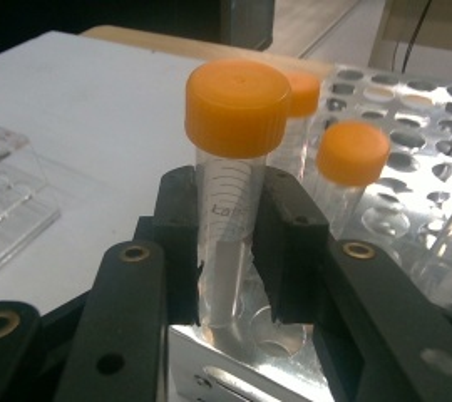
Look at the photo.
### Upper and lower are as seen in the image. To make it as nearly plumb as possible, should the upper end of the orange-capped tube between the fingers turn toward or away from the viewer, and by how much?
Turn it away from the viewer by 5 degrees

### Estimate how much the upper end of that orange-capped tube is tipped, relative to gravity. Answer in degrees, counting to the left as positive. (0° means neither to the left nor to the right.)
-3

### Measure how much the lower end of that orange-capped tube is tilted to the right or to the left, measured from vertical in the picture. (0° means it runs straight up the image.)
Left by 6 degrees

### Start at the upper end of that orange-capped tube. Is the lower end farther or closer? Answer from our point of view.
Farther

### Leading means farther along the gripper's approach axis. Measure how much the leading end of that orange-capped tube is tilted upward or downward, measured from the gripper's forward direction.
Down by 59 degrees

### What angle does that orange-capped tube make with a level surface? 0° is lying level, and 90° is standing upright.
84 degrees

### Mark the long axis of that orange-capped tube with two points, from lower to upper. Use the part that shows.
215,327 and 242,59

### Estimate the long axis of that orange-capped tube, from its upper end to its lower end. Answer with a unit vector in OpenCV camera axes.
x=-0.06, y=0.65, z=0.76

